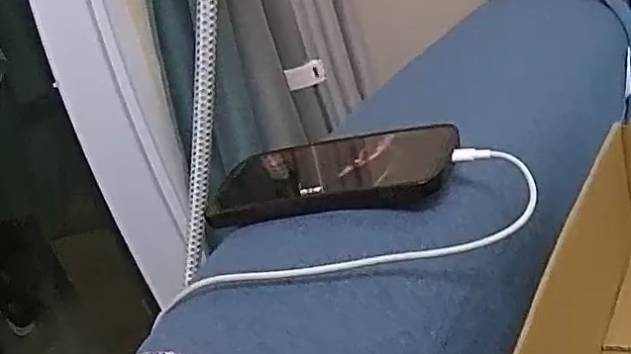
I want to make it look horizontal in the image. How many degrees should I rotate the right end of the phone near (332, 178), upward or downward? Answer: Turn it 10 degrees down.
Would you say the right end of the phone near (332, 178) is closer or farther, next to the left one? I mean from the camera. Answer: Closer.
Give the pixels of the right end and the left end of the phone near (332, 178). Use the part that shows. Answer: (461, 158) and (205, 204)
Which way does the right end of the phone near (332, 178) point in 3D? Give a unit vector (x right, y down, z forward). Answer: (0.92, -0.13, -0.37)
